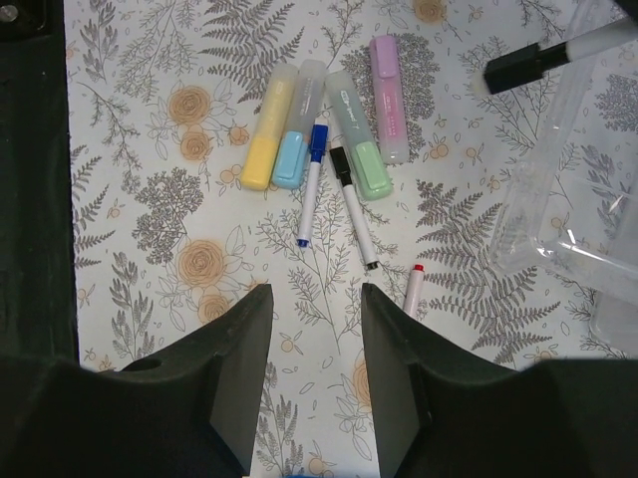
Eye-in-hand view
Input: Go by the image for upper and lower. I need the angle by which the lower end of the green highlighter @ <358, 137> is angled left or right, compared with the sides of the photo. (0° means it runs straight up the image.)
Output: Right by 19°
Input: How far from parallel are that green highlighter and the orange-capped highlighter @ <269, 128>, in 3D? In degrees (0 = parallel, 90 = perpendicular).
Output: 29°
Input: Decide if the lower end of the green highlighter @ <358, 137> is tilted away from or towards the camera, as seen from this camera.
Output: Towards
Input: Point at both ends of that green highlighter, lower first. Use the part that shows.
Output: <379, 198> and <335, 71>
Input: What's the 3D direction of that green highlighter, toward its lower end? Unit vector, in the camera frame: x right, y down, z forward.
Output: x=0.27, y=0.92, z=-0.28
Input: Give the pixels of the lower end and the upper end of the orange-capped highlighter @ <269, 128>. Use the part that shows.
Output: <251, 189> and <289, 64>
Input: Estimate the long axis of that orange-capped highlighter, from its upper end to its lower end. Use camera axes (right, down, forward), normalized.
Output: x=-0.24, y=0.94, z=-0.24
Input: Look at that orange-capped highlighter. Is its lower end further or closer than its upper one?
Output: Closer
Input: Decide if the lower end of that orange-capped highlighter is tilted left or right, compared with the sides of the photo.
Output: Left
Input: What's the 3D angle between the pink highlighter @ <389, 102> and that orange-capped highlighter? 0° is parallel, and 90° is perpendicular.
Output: 18°
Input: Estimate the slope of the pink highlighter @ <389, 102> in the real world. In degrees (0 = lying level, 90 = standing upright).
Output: 3°
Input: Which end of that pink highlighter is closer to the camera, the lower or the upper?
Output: Lower
